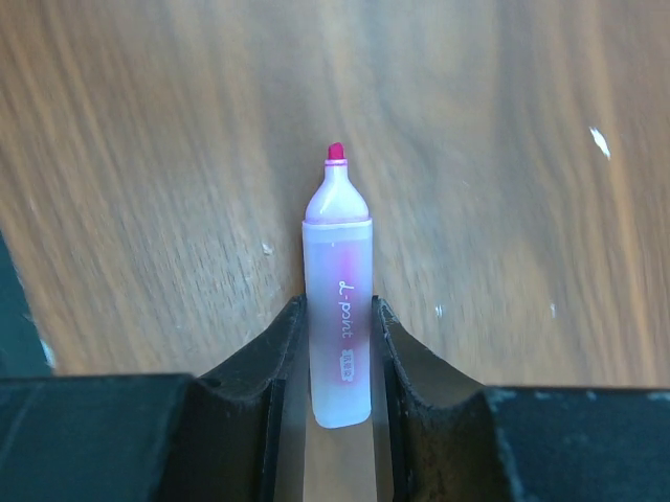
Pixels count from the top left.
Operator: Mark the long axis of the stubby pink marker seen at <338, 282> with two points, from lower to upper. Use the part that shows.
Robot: <342, 427> and <335, 143>
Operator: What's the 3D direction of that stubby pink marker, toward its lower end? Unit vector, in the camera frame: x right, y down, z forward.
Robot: (0.03, 0.98, 0.19)
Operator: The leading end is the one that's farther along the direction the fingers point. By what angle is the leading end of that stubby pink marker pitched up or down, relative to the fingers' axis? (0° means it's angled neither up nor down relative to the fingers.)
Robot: 52° up
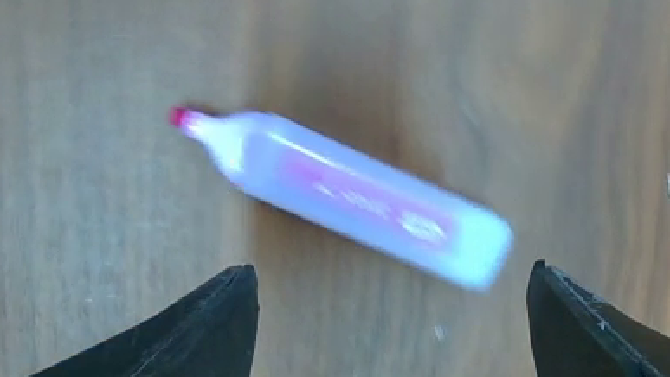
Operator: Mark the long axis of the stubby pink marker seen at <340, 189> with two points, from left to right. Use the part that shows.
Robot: <172, 112> and <502, 263>
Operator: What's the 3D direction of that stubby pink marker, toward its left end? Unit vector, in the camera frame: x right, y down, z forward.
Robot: (-0.90, -0.41, -0.12)
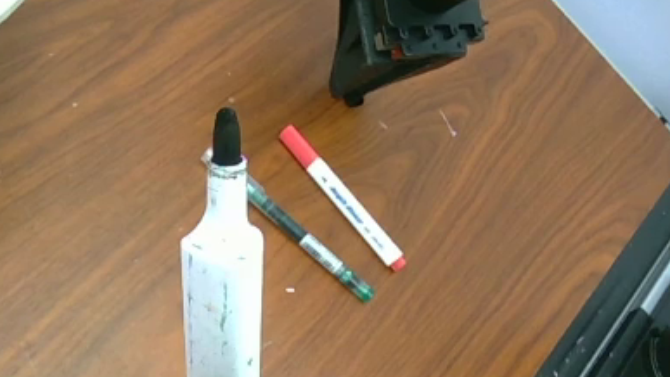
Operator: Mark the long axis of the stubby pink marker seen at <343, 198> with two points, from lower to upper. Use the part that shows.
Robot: <402, 267> and <284, 129>
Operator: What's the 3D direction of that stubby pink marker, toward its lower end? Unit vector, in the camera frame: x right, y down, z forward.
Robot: (0.65, 0.75, -0.12)
